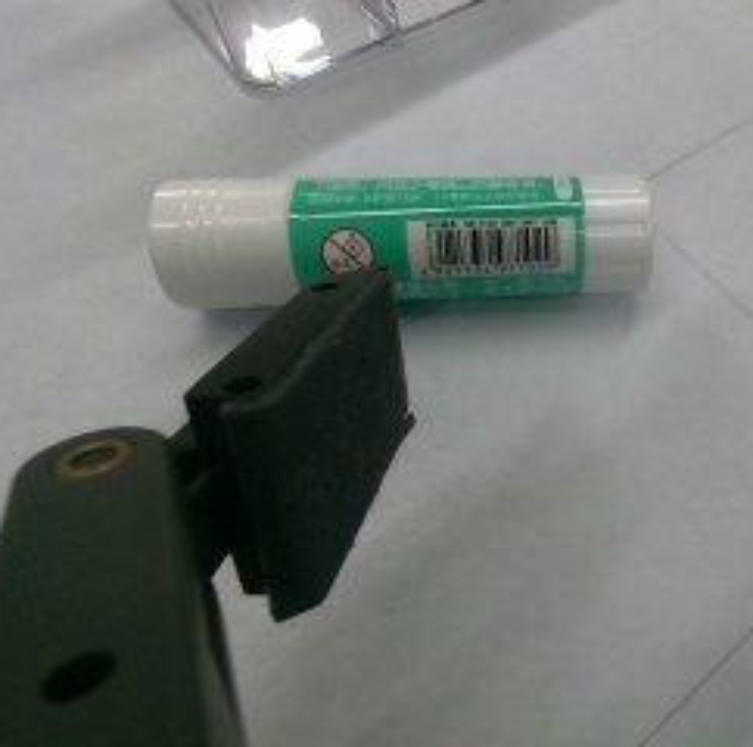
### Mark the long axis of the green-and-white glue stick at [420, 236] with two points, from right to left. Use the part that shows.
[652, 237] and [148, 235]

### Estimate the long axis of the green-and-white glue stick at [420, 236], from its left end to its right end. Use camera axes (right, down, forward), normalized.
x=0.99, y=-0.02, z=-0.16

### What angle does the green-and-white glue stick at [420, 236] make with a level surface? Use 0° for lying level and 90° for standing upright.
2 degrees

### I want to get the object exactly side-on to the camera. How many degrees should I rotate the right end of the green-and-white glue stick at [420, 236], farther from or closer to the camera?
turn it 6 degrees farther from the camera

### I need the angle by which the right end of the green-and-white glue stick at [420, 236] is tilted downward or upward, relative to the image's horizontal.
0 degrees

